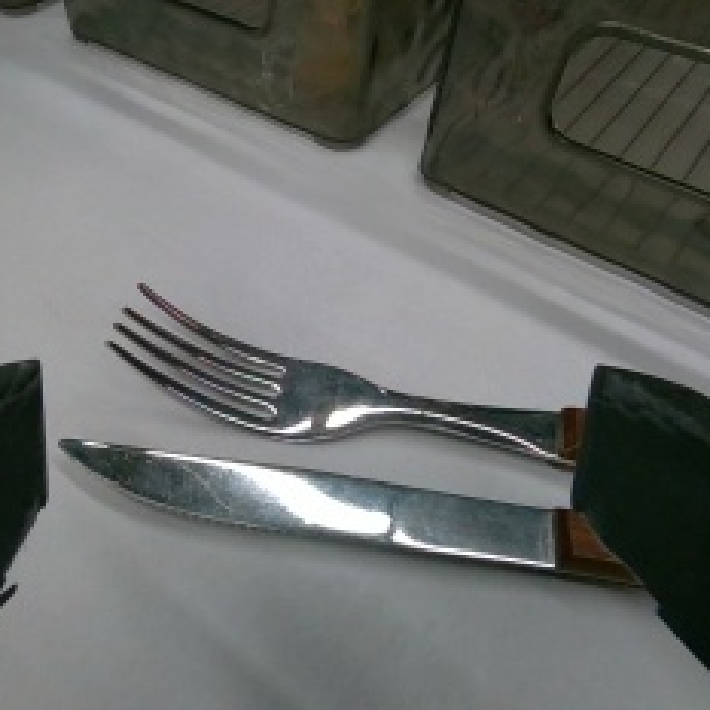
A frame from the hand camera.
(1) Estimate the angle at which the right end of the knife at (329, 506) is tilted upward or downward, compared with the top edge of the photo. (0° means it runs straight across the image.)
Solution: Downward by 9 deg.
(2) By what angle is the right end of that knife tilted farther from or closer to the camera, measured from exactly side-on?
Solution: 0 deg.
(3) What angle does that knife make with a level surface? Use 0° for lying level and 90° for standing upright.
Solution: 1 deg.
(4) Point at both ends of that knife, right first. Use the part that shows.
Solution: (639, 553) and (57, 462)
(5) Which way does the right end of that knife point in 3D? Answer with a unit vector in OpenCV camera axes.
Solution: (0.99, 0.12, 0.01)
